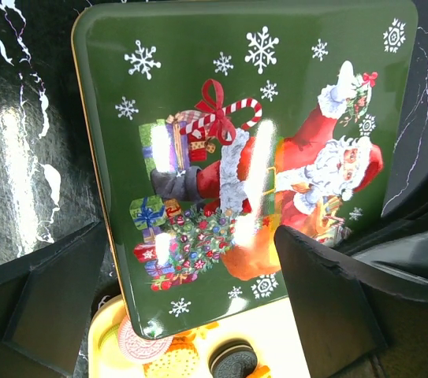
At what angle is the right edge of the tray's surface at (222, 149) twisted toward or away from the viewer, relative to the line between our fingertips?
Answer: 21 deg away
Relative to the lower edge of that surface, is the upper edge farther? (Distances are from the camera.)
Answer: nope
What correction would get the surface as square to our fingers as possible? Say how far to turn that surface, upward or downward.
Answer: turn it 27 deg down
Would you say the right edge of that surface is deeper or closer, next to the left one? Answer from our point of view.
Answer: deeper
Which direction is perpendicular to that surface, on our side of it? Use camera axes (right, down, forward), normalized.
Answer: (0.40, 0.35, -0.85)
